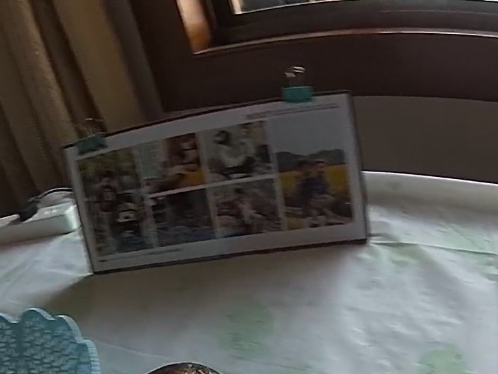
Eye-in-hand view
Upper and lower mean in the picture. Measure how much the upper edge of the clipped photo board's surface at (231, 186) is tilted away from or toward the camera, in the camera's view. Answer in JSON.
{"direction": "toward", "degrees": 6}
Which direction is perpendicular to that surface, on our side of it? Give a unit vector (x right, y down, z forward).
x=-0.09, y=0.10, z=-0.99
